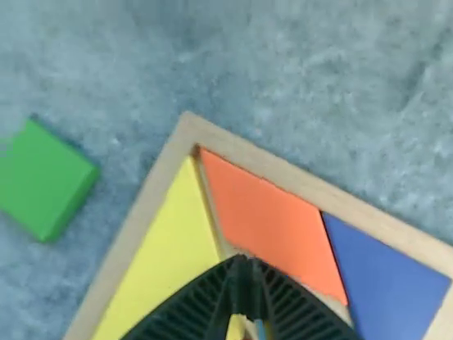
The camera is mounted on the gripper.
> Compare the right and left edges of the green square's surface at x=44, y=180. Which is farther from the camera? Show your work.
Normal (right, down, forward): [-0.21, -0.17, -0.96]
Result: left
